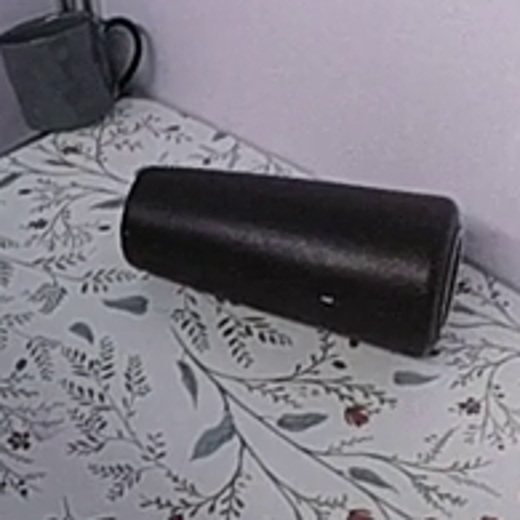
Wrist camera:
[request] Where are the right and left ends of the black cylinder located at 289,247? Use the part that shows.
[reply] 455,283 and 123,215
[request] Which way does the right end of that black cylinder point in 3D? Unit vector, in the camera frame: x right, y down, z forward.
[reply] (0.92, 0.18, -0.35)
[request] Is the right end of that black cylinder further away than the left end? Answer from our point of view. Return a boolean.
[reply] False
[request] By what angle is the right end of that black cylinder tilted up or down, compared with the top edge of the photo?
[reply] Down by 12 degrees.
